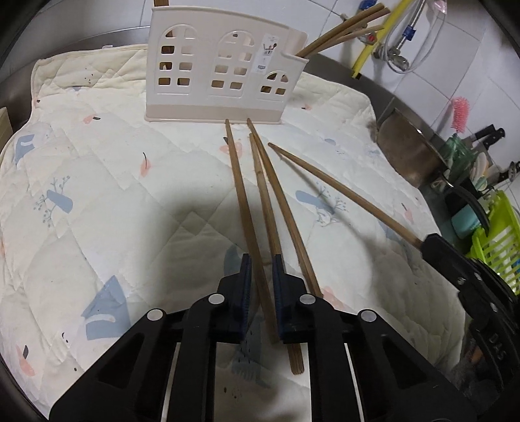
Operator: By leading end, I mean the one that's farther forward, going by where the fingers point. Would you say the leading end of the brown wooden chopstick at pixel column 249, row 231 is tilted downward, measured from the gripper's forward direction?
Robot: no
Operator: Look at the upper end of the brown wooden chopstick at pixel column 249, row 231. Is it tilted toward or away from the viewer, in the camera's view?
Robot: away from the viewer
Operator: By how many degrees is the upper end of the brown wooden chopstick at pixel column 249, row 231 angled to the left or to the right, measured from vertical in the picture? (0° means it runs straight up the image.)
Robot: 13 degrees to the left
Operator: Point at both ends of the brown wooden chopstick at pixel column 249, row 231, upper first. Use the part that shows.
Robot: column 226, row 119 and column 276, row 342
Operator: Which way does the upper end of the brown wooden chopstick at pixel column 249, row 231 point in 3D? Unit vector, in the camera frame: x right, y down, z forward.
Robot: [-0.22, -0.84, 0.50]
